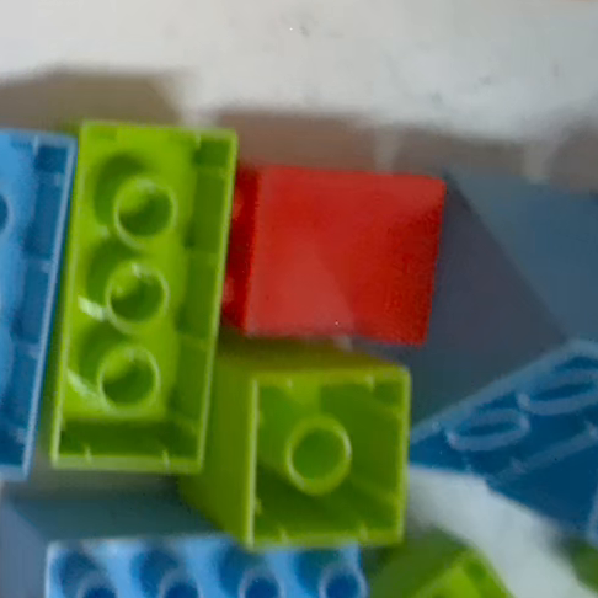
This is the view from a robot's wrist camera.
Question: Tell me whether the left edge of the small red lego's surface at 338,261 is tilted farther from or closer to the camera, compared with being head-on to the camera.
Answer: closer to the camera

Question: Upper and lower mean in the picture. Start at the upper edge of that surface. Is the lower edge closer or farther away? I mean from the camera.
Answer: farther away

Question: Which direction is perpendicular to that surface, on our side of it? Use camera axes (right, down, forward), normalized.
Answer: x=0.66, y=0.20, z=-0.73

